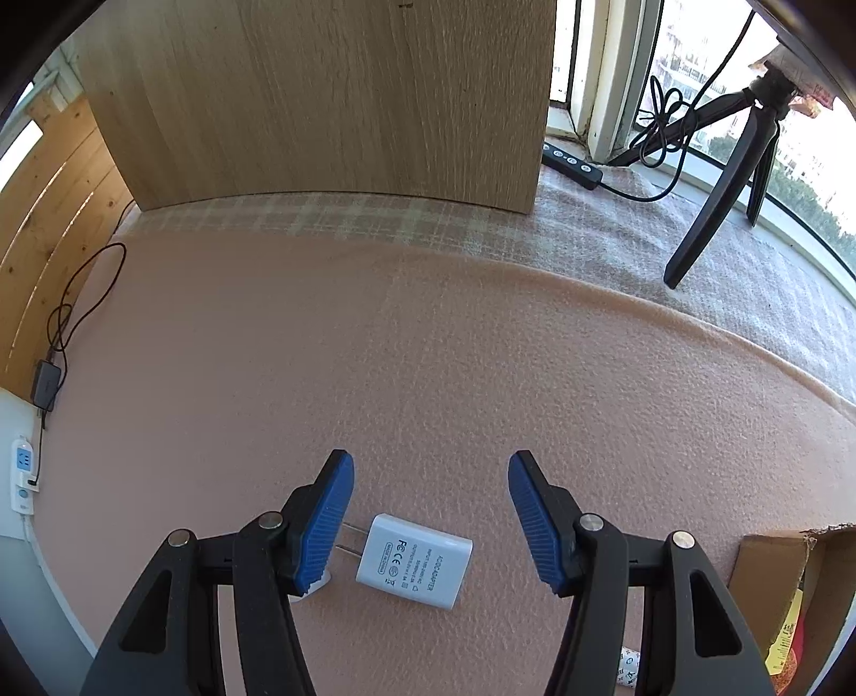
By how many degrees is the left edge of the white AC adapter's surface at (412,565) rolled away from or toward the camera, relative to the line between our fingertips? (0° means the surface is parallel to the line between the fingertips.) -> Away by 5 deg.
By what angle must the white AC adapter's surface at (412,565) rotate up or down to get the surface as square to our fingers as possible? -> Turn it down by 34 deg.
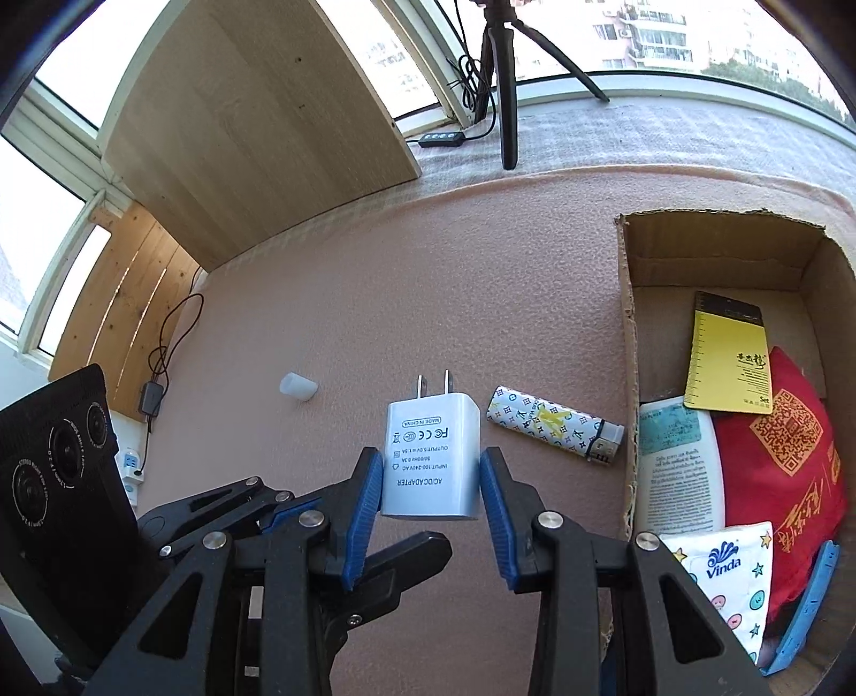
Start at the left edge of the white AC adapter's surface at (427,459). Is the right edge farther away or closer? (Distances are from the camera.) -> Closer.
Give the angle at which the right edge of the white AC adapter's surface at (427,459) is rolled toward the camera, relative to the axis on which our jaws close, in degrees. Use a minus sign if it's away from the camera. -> 21
